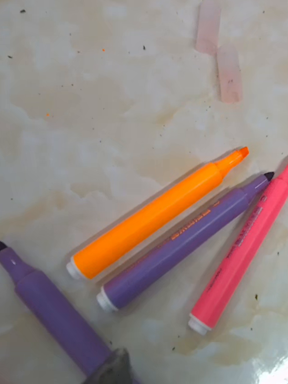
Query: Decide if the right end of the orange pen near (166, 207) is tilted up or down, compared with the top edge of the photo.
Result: up
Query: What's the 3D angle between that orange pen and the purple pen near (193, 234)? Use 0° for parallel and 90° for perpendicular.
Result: 1°
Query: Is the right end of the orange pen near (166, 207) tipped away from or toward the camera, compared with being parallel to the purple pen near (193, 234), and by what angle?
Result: 0°
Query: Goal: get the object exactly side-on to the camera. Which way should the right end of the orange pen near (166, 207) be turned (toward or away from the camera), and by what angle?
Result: turn it 5° toward the camera
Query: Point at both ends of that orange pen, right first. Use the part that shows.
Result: (248, 149) and (70, 275)
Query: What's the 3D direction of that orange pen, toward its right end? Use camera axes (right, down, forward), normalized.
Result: [0.83, -0.55, 0.05]
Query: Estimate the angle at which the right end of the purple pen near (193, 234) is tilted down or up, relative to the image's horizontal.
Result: 38° up
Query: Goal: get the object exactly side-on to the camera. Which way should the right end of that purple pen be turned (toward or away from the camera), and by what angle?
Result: turn it 7° toward the camera
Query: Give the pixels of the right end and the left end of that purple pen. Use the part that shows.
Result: (272, 172) and (101, 306)
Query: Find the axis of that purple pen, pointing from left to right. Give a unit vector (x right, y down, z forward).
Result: [0.83, -0.56, 0.05]
